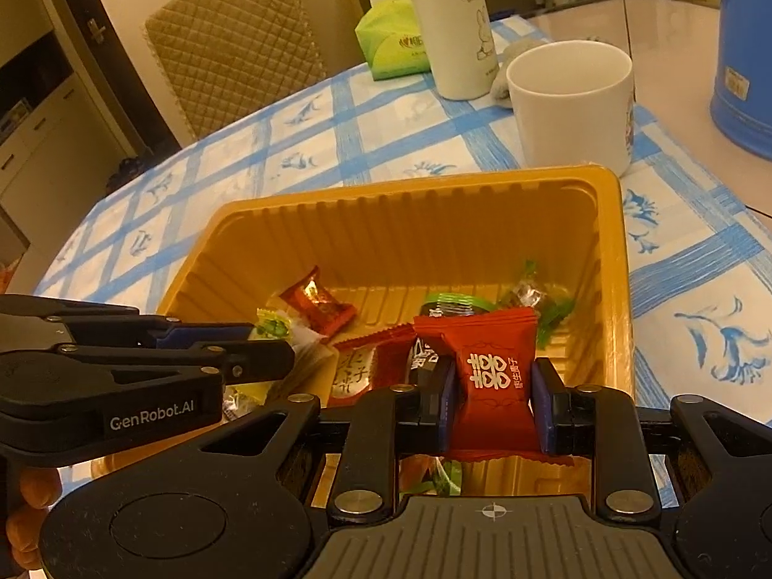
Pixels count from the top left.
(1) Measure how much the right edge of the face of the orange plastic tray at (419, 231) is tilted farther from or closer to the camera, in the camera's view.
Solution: Closer to the camera by 20°.
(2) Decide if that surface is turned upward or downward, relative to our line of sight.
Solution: Downward.
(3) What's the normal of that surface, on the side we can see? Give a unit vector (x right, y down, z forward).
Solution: (-0.34, 0.62, -0.70)
